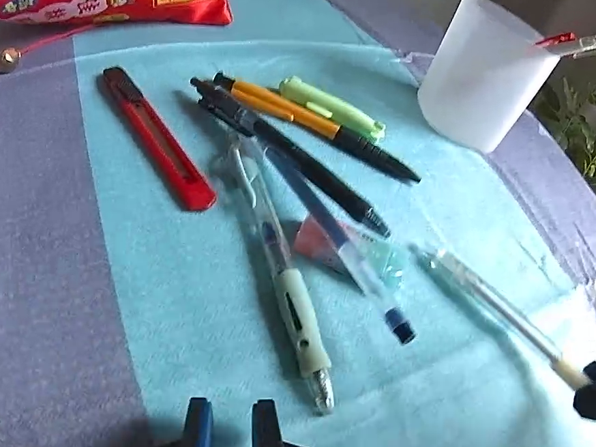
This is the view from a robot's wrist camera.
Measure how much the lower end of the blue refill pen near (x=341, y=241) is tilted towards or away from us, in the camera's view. Towards us by 26°.
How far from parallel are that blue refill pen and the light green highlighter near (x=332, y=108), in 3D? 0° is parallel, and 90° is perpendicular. 35°.
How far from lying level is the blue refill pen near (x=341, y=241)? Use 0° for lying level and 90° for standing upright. 3°.
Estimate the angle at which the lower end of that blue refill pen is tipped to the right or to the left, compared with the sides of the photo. To the right by 36°.
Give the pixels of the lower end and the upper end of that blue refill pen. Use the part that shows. (x=410, y=341) and (x=267, y=146)
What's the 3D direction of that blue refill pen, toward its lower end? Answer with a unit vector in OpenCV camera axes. (0.51, 0.71, -0.49)
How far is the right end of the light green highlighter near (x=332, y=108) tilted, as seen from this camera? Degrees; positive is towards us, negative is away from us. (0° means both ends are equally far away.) 7
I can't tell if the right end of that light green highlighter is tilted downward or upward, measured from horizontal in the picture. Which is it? Downward.
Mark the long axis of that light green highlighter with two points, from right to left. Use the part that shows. (x=383, y=135) and (x=280, y=82)
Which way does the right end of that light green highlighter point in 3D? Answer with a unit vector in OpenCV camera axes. (0.87, 0.49, -0.07)
